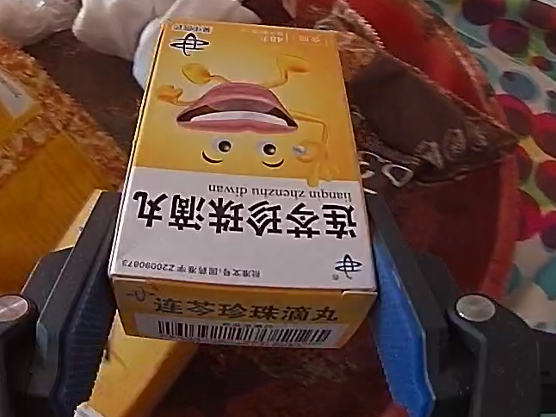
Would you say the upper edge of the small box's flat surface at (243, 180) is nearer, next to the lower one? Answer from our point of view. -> no
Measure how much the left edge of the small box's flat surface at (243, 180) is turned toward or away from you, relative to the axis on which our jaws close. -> toward me by 4°
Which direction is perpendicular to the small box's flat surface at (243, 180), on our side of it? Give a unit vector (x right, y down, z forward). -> [0.13, -0.55, -0.82]
